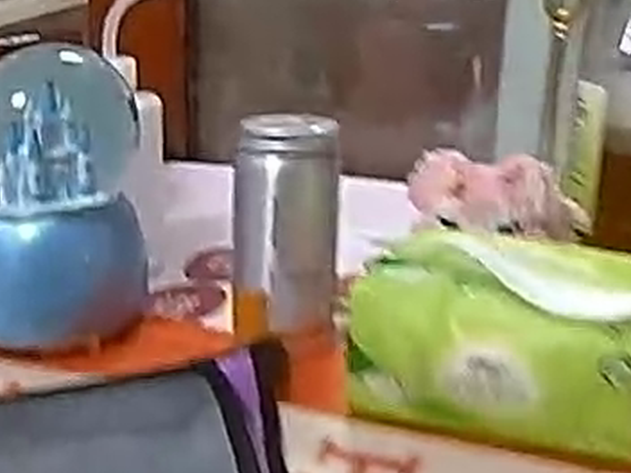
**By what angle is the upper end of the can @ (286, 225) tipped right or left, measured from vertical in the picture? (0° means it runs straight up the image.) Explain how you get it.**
Ends: upper (288, 115); lower (285, 335)
Result: right by 1°

